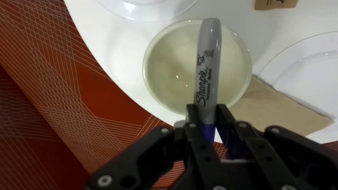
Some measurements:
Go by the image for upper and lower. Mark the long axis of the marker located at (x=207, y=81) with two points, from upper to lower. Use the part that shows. (x=209, y=18) and (x=205, y=141)
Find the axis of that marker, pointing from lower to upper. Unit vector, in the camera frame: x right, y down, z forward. x=0.00, y=-0.99, z=-0.16
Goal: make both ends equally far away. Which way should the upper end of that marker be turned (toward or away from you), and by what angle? Turn it away from me by 6°.
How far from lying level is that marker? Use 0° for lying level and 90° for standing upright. 24°.
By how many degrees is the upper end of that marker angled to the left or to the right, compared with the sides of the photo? To the right by 2°.
